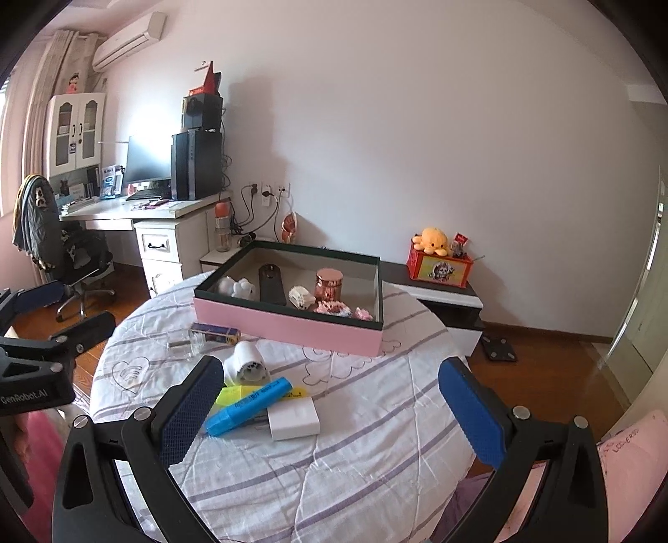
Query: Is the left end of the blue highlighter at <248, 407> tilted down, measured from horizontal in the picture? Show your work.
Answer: Ends: left <206, 431>; right <289, 381>
Result: Yes
